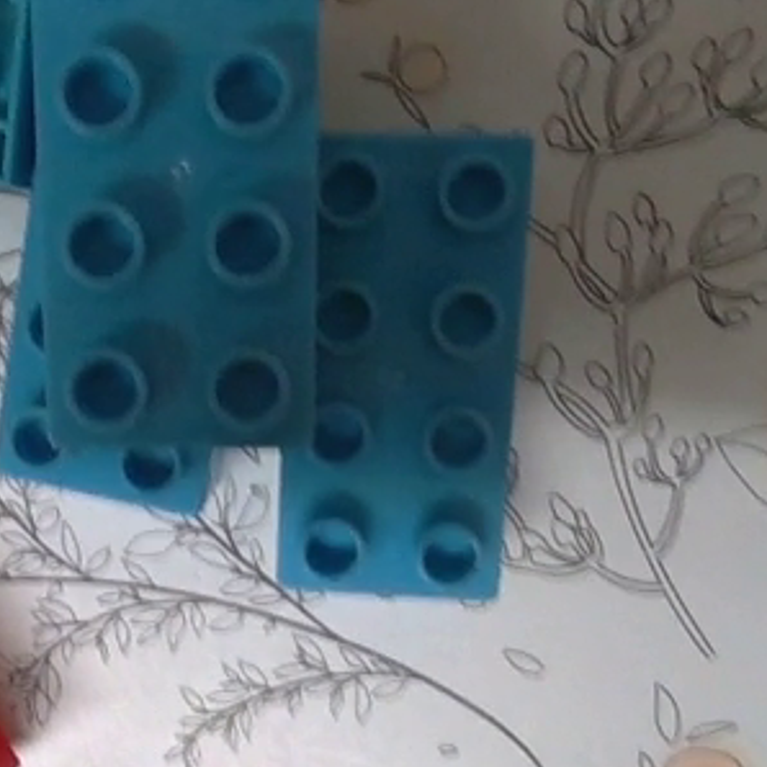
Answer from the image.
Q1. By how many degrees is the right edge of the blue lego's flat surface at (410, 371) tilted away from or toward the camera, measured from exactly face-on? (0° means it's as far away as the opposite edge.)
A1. 4 degrees away

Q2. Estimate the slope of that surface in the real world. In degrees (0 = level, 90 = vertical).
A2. 1 degree

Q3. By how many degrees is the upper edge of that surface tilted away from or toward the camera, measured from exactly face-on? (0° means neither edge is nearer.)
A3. 6 degrees toward

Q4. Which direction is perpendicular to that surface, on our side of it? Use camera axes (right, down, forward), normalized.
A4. (0.05, 0.12, -0.99)

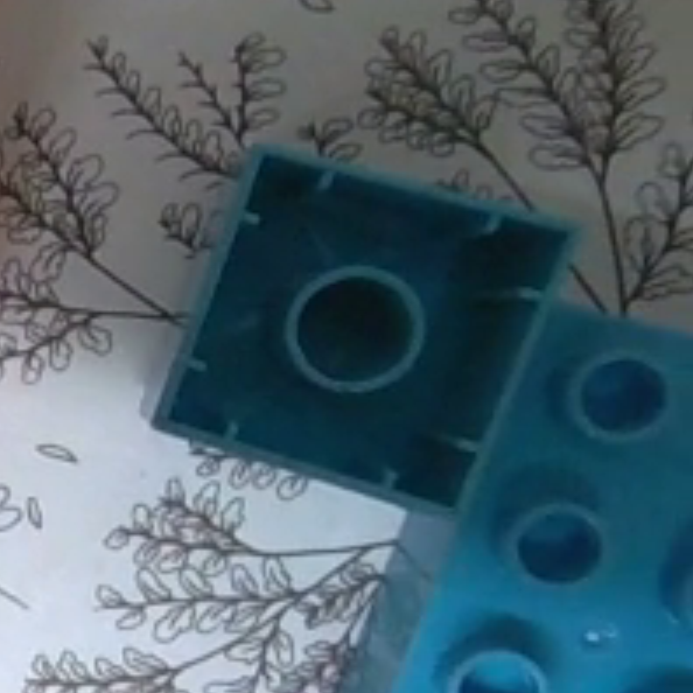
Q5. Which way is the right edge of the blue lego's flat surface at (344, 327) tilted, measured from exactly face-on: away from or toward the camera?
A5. Away

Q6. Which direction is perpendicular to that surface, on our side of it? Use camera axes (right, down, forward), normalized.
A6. (0.27, -0.03, -0.96)

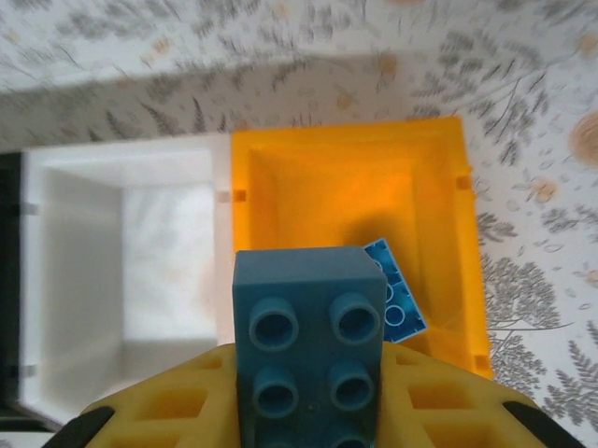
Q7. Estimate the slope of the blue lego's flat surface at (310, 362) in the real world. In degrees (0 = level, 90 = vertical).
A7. 18 degrees

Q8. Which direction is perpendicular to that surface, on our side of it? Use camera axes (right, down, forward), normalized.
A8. (0.08, 0.18, -0.98)

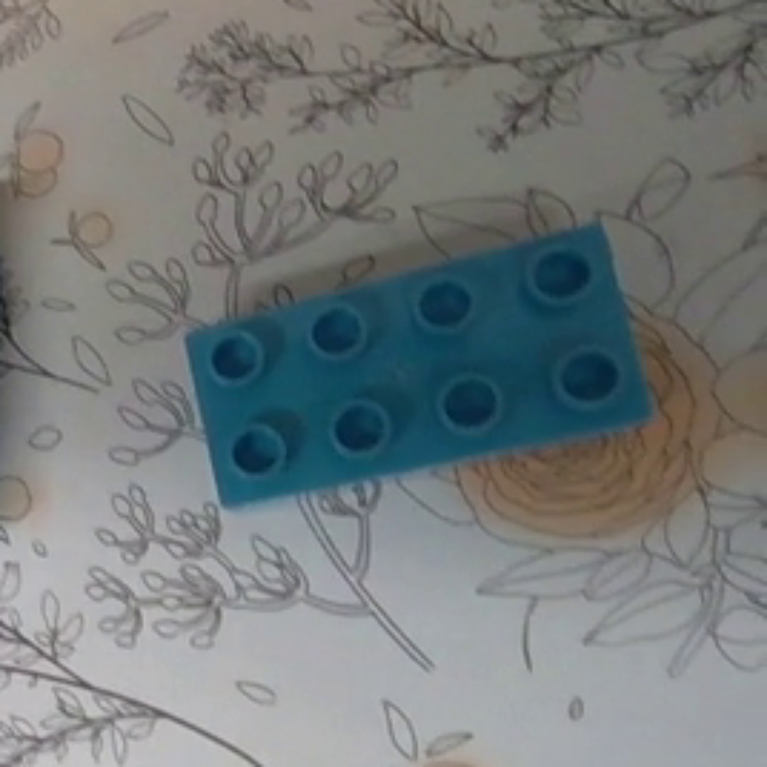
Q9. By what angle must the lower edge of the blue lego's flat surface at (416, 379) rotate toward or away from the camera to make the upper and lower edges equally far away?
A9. Turn it 11 degrees away from the camera

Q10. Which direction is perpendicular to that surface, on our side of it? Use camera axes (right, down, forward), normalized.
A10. (-0.01, -0.18, -0.98)

